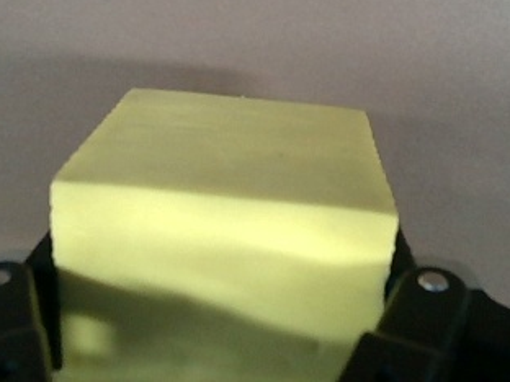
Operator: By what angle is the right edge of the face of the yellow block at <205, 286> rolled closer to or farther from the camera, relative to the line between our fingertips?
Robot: Closer by 1°
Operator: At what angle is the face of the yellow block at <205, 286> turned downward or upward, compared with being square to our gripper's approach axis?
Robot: Down by 3°
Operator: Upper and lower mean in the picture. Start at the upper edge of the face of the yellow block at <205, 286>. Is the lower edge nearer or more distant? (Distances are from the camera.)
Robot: More distant
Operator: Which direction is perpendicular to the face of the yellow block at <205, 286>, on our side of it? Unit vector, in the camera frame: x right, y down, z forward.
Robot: (-0.04, 0.43, -0.90)
